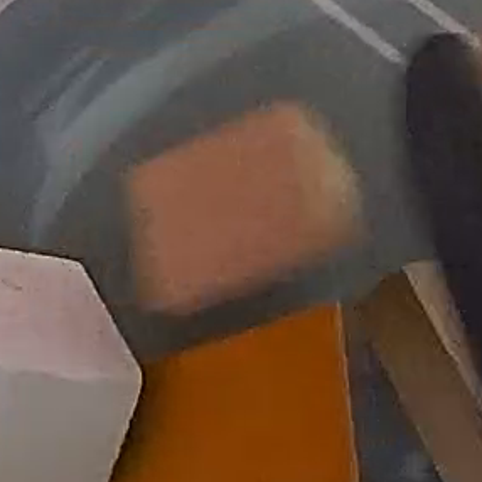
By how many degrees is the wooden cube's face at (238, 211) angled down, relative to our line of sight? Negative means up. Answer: -21
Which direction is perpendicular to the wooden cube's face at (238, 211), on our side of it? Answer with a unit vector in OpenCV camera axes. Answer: [0.03, -0.34, -0.94]
